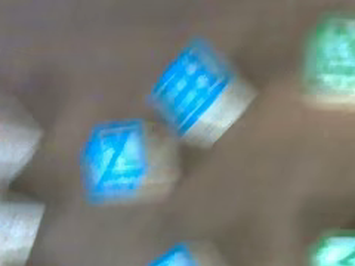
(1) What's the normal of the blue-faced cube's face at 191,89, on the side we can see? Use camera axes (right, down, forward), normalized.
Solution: x=-0.54, y=-0.18, z=-0.82
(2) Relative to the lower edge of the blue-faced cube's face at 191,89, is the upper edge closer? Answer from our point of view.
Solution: No
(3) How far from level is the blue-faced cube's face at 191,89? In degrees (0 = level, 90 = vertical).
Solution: 2 degrees
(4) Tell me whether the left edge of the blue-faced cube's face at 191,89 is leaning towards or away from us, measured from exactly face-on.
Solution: Away
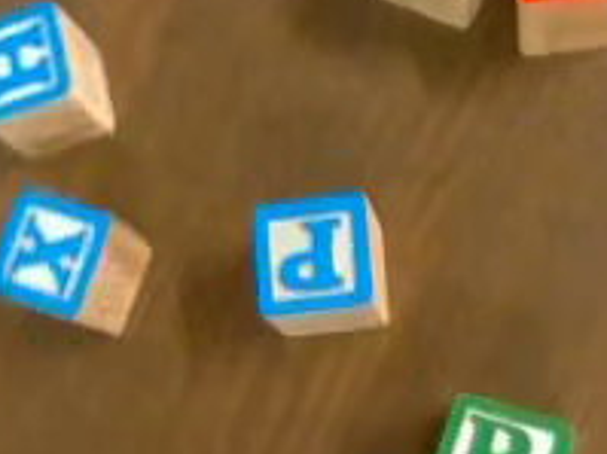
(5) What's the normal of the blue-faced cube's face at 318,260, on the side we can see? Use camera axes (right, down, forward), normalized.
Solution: x=-0.22, y=-0.27, z=-0.94
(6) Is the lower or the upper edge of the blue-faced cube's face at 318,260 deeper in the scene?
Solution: Upper
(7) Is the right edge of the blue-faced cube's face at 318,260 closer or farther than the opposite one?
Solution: Closer
